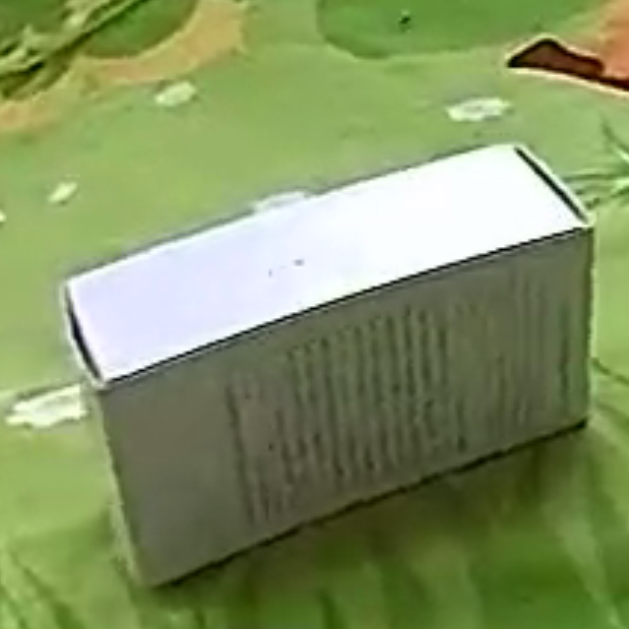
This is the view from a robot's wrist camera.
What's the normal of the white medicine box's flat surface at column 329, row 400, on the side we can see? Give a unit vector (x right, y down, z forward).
x=0.32, y=0.44, z=-0.84
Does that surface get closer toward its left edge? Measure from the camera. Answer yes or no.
yes
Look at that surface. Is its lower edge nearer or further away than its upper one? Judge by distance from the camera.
further away
